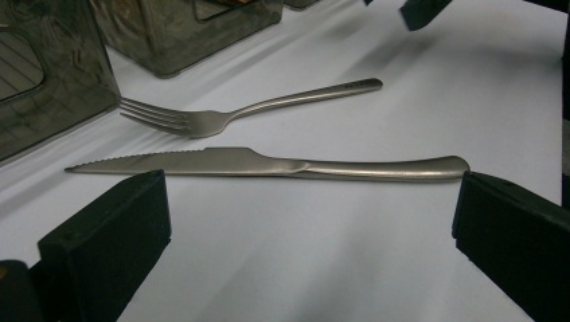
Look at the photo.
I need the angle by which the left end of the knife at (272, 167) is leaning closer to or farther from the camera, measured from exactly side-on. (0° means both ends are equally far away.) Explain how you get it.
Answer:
Ends: left (65, 159); right (468, 174)
Axis, right to left (right, down, forward): x=-0.99, y=-0.04, z=-0.10
Result: 5 degrees closer to the camera.
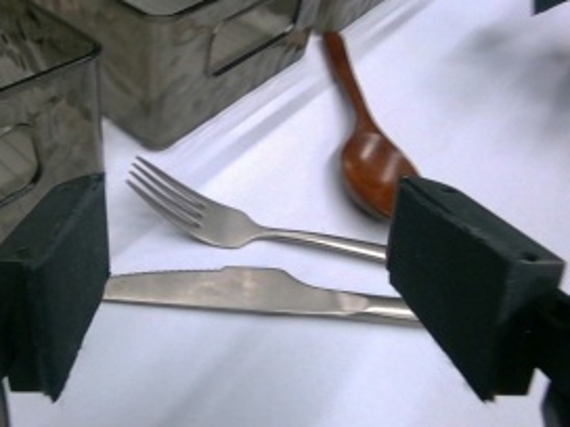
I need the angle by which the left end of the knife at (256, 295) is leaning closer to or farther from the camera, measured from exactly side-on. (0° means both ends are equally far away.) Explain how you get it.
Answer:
Ends: left (106, 281); right (417, 309)
Axis, right to left (right, down, forward): x=-0.98, y=-0.09, z=-0.17
Result: 8 degrees closer to the camera.
